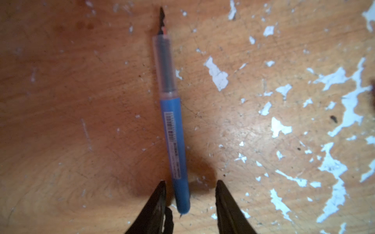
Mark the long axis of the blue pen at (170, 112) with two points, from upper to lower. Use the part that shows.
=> (156, 7) and (184, 214)
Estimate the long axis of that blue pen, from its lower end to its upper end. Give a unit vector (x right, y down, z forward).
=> (-0.12, -0.97, -0.21)
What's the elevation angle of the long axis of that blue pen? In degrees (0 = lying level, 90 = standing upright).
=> 4°
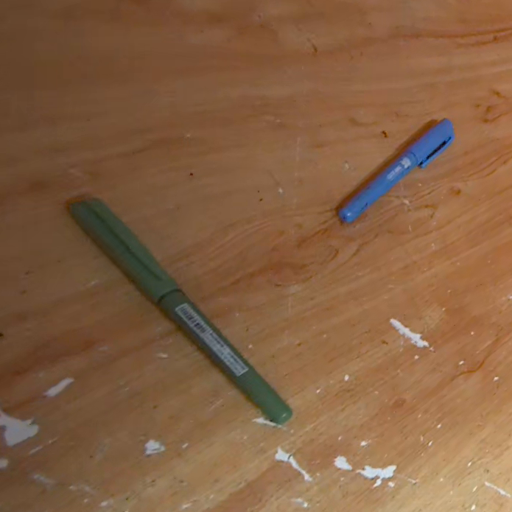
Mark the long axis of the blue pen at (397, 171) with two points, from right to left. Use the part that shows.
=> (454, 126) and (338, 217)
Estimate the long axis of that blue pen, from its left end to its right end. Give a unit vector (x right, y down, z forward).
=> (0.67, -0.59, 0.45)
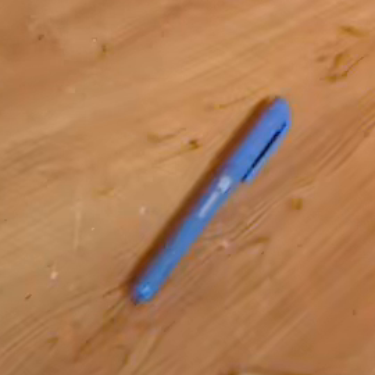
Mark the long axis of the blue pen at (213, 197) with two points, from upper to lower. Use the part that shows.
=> (287, 103) and (131, 300)
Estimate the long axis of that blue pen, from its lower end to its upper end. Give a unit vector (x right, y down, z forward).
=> (0.52, -0.61, 0.60)
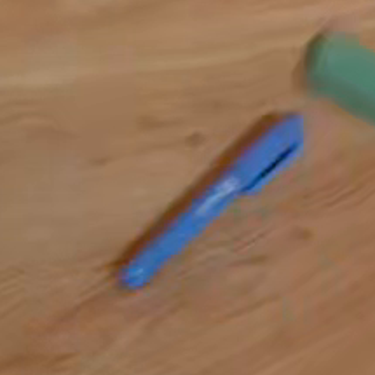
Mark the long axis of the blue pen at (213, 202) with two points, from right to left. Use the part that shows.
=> (303, 121) and (120, 284)
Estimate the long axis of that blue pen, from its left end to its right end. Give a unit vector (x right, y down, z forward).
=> (0.56, -0.45, 0.70)
